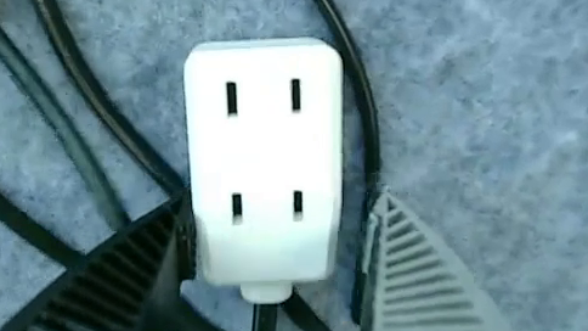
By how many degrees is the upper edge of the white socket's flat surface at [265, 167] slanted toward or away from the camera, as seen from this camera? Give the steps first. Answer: Normal (right, down, forward): [0.02, 0.35, -0.94]
Result: Toward by 20°.
